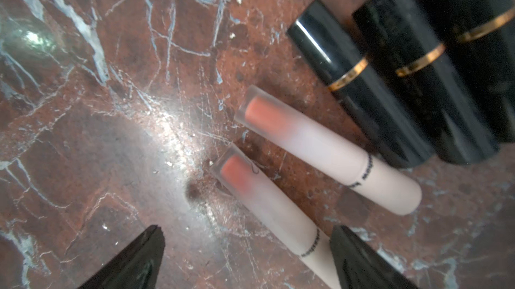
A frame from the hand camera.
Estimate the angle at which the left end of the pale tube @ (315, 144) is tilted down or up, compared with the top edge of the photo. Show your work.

Ends: left (242, 99); right (416, 207)
Result: up by 32°

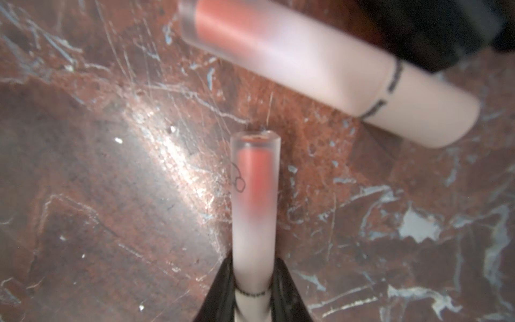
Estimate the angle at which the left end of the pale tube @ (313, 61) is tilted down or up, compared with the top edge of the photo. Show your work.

Ends: left (179, 5); right (471, 127)
Result: up by 23°

